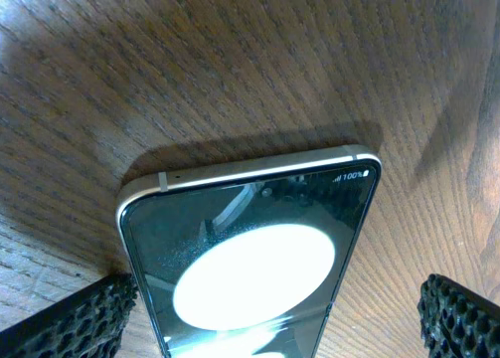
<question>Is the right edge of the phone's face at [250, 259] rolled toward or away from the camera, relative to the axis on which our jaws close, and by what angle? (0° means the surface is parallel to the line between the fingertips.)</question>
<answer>Away from the camera by 20 degrees.</answer>
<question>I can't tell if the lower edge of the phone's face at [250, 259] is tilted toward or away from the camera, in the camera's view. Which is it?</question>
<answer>Away from the camera.</answer>
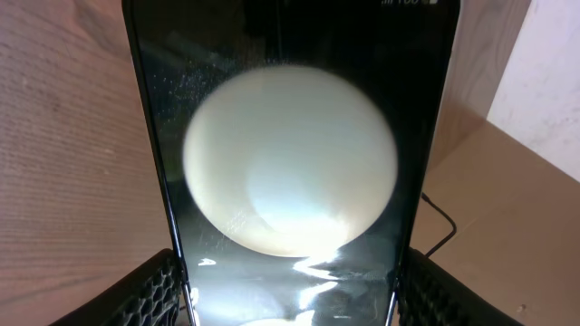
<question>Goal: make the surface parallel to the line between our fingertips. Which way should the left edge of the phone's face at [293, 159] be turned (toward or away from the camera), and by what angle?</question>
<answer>Turn it toward the camera by 2 degrees.</answer>
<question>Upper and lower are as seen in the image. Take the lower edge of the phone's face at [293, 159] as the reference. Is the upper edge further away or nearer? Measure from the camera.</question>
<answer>Nearer.</answer>
